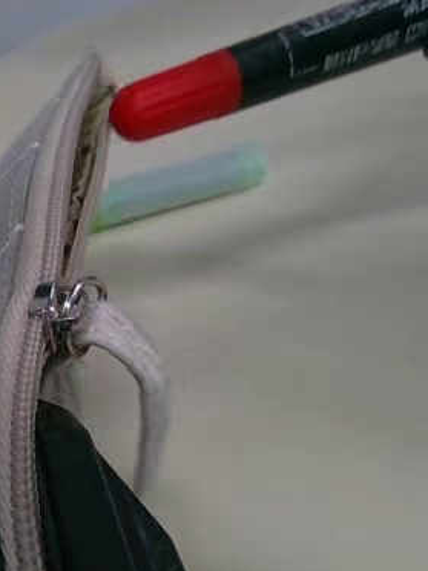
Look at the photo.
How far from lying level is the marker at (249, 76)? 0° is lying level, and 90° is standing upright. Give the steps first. Ends: right (427, 16); left (111, 120)
Axis, left to right (right, down, forward): (0.86, -0.28, 0.42)
Up: (-0.16, -0.83, -0.53)
Result: 7 degrees.
